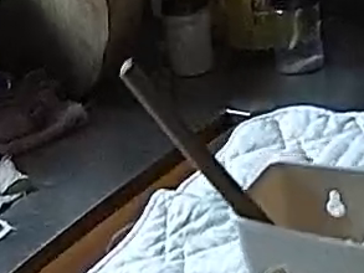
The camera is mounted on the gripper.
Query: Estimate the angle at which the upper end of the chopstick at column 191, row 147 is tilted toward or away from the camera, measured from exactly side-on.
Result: toward the camera by 24 degrees
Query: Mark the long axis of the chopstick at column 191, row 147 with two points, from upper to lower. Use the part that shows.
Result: column 119, row 65 and column 266, row 227
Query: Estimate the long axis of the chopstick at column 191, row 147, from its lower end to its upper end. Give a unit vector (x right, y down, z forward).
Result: x=-0.63, y=-0.68, z=-0.38
